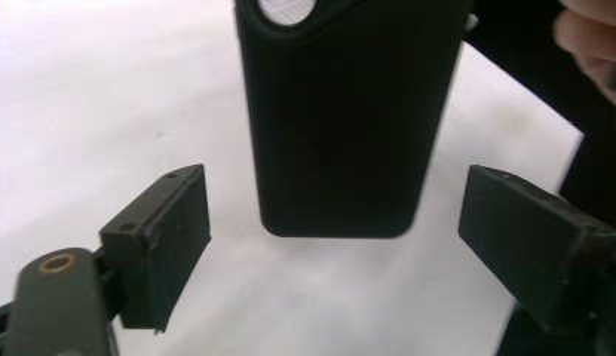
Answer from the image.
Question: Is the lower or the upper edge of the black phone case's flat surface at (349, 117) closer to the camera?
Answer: The upper edge

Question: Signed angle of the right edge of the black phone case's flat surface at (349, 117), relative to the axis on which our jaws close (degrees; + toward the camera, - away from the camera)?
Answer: 1

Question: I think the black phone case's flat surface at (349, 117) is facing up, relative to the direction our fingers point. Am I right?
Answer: Nope

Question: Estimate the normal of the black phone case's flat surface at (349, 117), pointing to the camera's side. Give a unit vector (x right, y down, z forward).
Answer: (-0.01, 0.61, -0.79)

